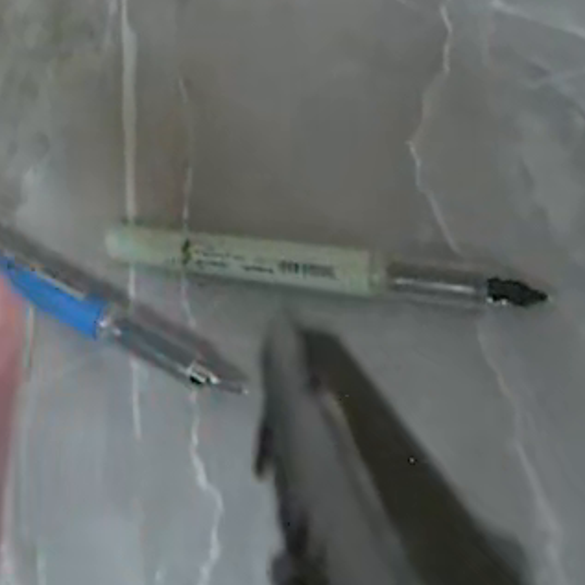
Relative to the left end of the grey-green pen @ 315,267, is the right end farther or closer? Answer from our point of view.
closer

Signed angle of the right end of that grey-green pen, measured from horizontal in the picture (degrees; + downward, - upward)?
7

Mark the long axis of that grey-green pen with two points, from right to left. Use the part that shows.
546,295 and 105,242

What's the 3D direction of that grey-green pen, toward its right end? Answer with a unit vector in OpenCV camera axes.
[0.97, 0.06, -0.24]

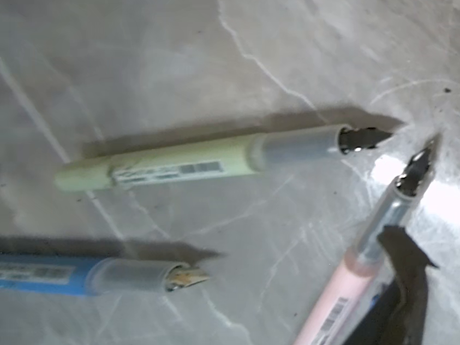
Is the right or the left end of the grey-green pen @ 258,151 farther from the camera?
left

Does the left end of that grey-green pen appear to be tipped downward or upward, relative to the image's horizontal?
down

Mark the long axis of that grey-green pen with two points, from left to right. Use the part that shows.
54,183 and 391,131

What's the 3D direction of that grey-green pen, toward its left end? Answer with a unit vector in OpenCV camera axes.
[-0.70, 0.06, 0.71]

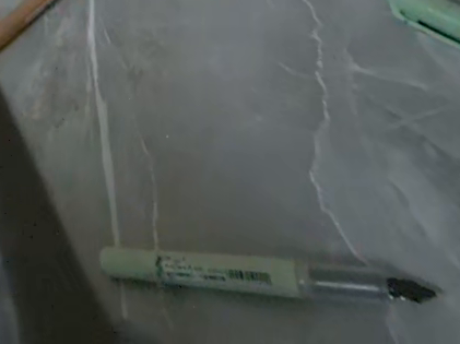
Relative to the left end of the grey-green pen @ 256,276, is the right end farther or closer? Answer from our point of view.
closer

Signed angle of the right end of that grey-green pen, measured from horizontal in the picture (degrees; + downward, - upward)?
5

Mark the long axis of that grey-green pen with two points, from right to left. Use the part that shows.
436,291 and 100,262

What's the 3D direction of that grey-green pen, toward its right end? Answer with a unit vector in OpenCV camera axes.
[0.97, -0.09, -0.23]

